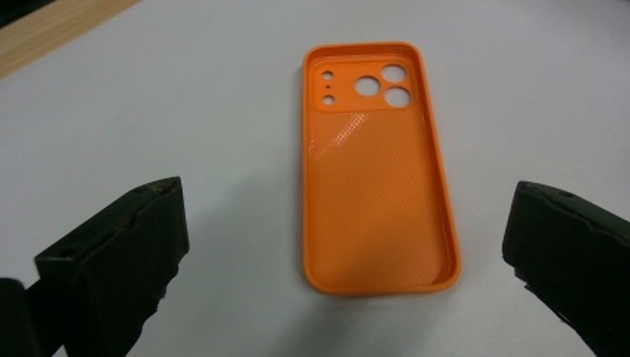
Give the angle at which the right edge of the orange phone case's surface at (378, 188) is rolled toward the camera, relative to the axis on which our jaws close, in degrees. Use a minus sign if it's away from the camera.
3

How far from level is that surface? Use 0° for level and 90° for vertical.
1°

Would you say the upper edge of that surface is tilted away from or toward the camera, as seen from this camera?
Away from the camera

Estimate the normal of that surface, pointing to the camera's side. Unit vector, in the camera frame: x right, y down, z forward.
x=-0.05, y=-0.42, z=-0.91

